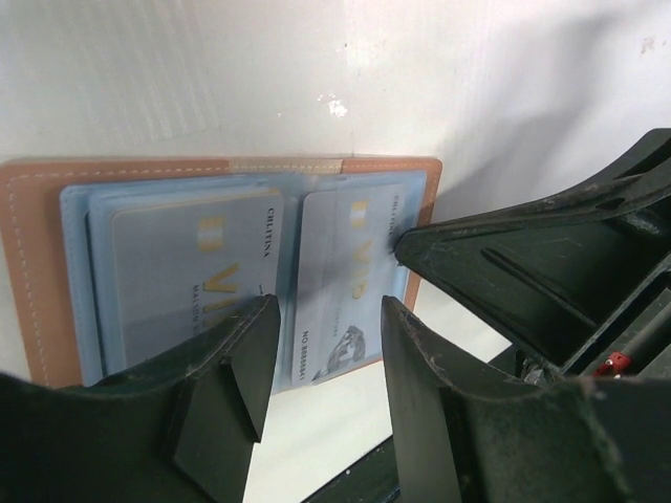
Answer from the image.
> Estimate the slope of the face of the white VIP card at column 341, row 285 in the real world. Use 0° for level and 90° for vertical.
3 degrees
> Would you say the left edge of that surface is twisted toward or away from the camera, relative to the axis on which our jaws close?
toward
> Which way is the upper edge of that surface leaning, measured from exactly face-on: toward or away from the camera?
toward
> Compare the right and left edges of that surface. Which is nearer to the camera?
left
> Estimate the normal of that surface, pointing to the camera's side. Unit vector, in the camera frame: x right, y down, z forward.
x=0.58, y=0.36, z=-0.73
